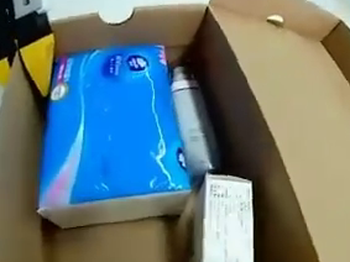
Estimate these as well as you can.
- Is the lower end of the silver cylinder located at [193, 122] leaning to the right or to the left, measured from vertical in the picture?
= Right
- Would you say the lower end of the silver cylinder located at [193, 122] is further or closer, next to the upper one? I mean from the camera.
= Closer
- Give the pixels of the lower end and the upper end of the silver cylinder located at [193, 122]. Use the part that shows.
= [207, 177] and [178, 66]
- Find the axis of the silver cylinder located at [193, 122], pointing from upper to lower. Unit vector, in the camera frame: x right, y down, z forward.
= [0.18, 0.83, -0.53]
